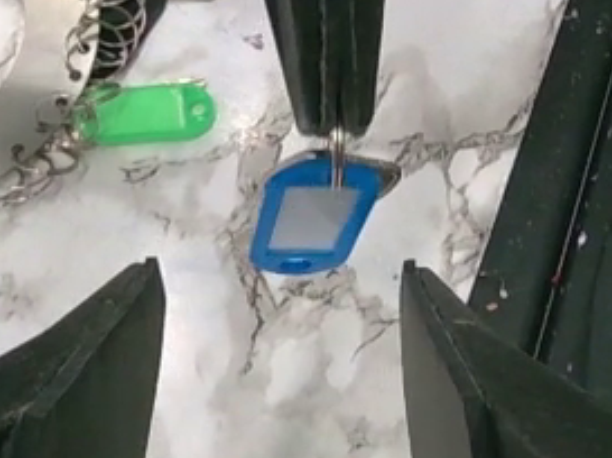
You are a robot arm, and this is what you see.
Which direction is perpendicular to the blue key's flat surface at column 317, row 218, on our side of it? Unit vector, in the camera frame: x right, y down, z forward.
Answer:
x=0.01, y=0.83, z=-0.55
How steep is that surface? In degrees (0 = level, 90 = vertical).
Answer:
78°
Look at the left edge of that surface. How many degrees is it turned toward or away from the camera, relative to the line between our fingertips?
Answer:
1° toward
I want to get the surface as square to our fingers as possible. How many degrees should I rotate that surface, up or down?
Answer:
turn it 3° up
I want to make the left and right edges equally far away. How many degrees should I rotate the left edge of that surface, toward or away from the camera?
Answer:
turn it 2° away from the camera
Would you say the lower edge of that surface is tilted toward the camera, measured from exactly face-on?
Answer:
no
